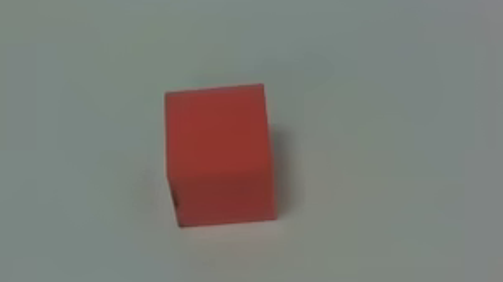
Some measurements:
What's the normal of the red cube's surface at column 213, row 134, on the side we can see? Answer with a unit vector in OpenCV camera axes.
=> x=-0.02, y=-0.50, z=-0.86
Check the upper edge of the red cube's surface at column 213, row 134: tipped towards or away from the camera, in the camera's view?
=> Away.
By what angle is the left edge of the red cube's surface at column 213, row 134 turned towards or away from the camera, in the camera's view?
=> 4 degrees away.
